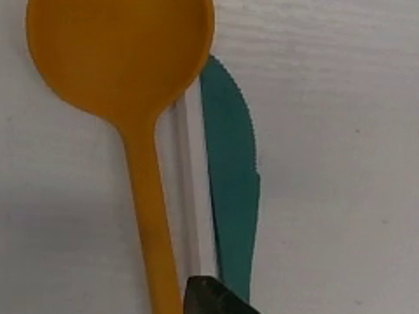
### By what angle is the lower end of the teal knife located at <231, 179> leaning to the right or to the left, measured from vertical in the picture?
4 degrees to the right

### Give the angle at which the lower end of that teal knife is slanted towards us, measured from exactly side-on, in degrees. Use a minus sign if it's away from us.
-22

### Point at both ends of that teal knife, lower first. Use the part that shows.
<240, 303> and <222, 55>

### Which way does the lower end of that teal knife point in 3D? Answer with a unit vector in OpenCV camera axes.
x=0.08, y=0.94, z=0.33

